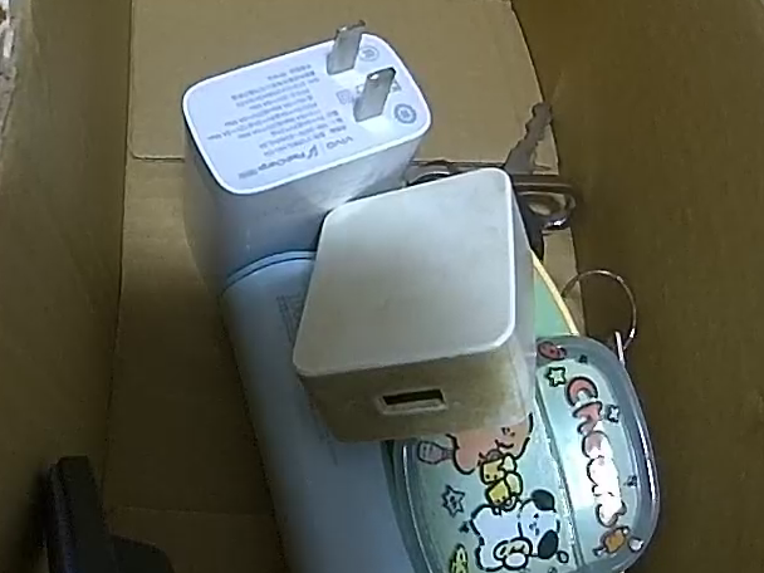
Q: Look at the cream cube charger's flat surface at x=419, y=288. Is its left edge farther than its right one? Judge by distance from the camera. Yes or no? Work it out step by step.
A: Normal (right, down, forward): (-0.28, -0.63, -0.72)
Result: Yes
